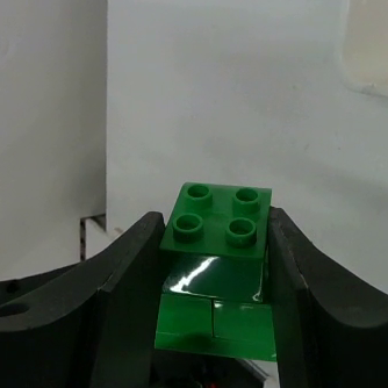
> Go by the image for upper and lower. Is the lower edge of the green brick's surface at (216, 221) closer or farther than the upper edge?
Closer.
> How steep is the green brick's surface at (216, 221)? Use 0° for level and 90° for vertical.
76°.
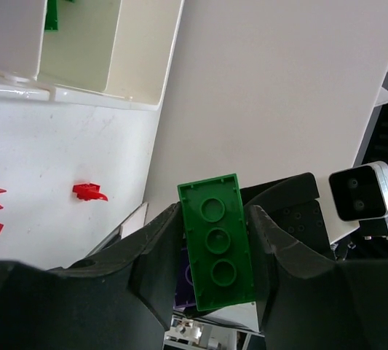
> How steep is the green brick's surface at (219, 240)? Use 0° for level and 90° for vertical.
85°.
